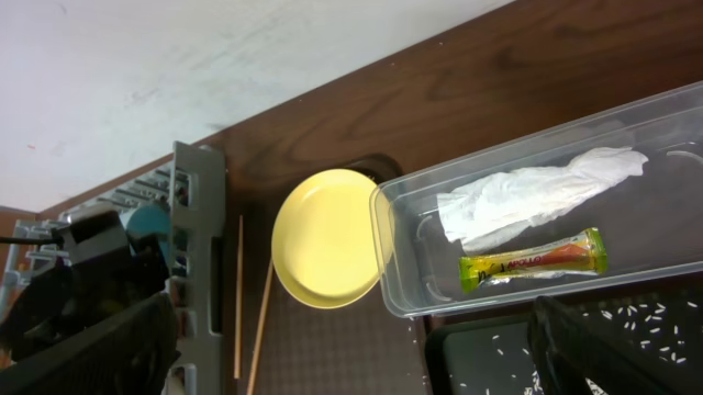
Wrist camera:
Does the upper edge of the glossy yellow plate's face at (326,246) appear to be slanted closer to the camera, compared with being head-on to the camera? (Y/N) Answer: N
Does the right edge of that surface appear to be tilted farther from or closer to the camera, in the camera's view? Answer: closer to the camera
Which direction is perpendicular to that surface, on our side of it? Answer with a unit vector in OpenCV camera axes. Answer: [-0.45, -0.27, -0.85]
